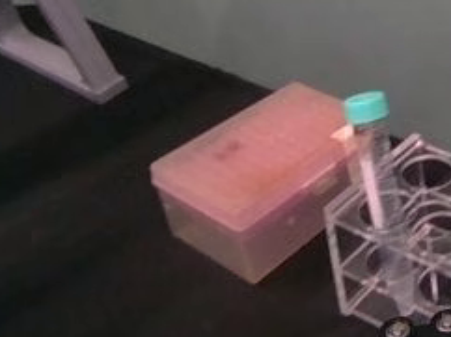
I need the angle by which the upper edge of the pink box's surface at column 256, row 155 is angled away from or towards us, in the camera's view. 55 degrees away from us
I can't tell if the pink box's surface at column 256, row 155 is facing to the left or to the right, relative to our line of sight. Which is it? to the left
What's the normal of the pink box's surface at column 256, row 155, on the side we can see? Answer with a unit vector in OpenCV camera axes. [-0.21, -0.80, -0.57]
